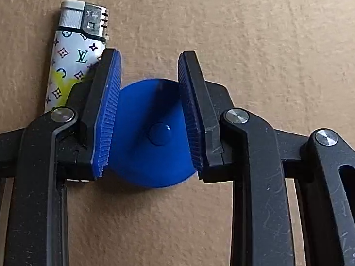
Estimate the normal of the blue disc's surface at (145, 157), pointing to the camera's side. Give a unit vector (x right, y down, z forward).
(0.19, 0.15, -0.97)
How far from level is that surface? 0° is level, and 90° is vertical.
5°.
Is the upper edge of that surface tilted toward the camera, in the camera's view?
Yes.
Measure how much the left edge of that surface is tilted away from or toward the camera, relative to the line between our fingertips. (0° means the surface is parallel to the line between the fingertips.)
5° toward.
